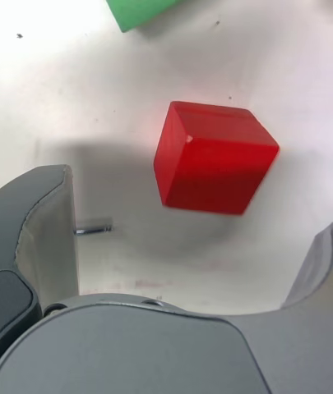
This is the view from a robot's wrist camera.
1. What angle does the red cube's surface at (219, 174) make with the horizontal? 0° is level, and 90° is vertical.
2°
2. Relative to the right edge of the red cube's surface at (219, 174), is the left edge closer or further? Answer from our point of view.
closer
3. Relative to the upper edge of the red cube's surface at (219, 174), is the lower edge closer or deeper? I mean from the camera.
deeper
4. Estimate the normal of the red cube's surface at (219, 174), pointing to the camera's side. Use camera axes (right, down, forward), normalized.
[0.11, 0.62, -0.78]
